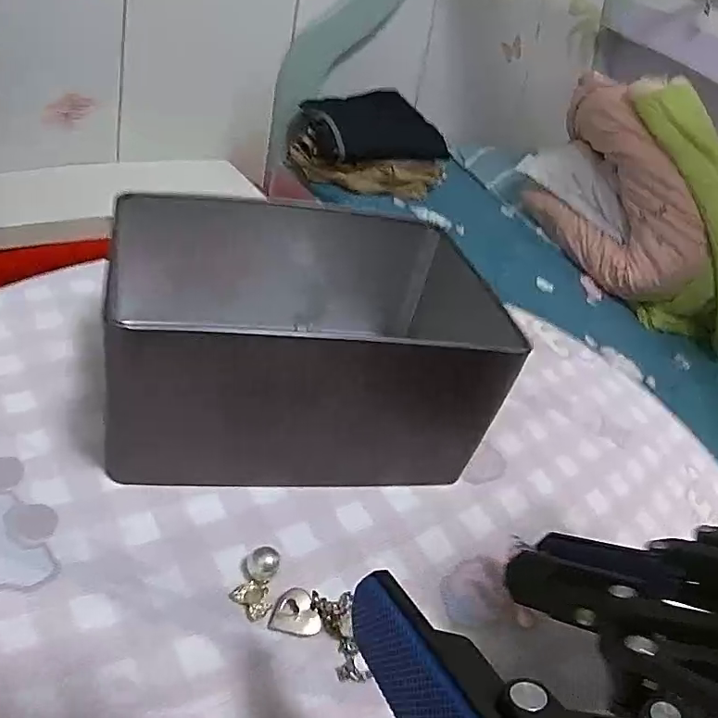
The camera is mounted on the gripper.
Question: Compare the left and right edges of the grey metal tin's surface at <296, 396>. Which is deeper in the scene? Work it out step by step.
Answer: Normal (right, down, forward): x=0.27, y=0.64, z=-0.72
Result: The right edge.

